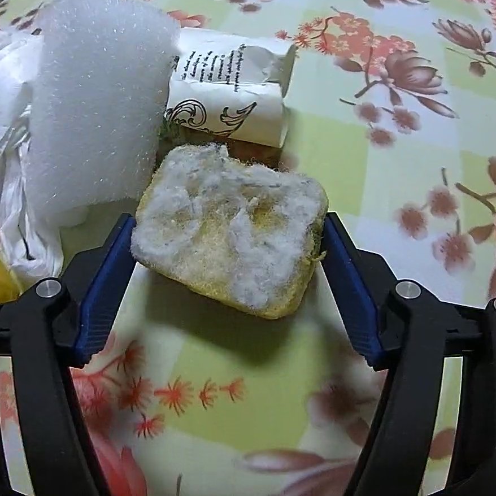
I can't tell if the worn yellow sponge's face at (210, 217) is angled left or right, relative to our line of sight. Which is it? left
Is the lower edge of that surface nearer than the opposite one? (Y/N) Y
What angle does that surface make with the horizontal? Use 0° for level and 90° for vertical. 12 degrees
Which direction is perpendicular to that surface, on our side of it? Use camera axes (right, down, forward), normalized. [-0.11, -0.17, -0.98]
